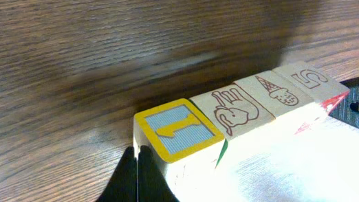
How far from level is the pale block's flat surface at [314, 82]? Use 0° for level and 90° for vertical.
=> 67 degrees
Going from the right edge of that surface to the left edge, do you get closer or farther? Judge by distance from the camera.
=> Closer
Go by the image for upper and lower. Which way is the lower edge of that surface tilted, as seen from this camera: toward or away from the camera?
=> Toward
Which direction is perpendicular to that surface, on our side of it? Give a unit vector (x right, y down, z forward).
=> x=0.22, y=-0.67, z=-0.71
